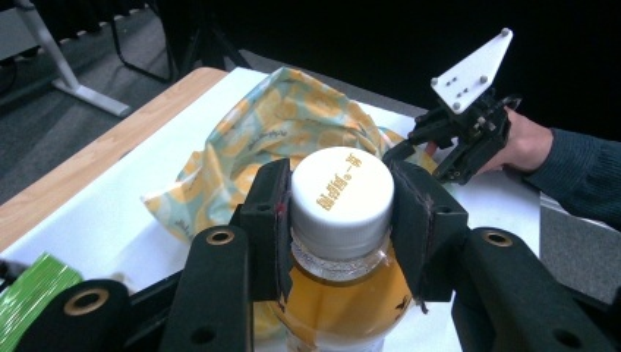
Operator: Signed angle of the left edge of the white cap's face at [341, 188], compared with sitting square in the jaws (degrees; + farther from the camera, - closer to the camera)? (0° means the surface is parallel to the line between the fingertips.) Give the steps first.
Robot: Normal (right, down, forward): x=-0.01, y=-0.67, z=-0.74
Line between the fingertips: x=1.00, y=0.00, z=0.00
Result: 0
